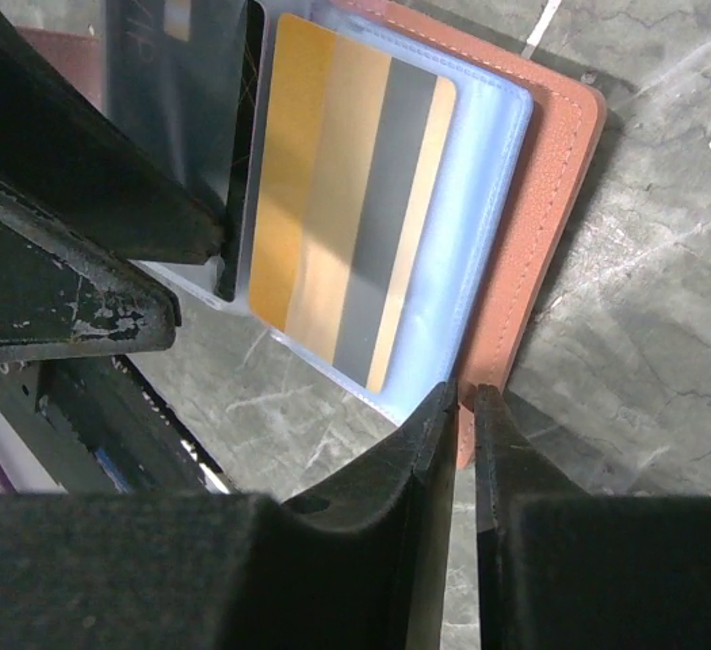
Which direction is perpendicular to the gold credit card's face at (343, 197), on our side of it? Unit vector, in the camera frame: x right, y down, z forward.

(-0.65, 0.28, -0.70)

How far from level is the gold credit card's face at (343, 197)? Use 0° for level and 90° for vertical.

2°.

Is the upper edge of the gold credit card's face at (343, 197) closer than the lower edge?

Yep.

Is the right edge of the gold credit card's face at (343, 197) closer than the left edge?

Yep.

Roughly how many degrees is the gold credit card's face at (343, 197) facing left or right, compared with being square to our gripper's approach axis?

32° left.

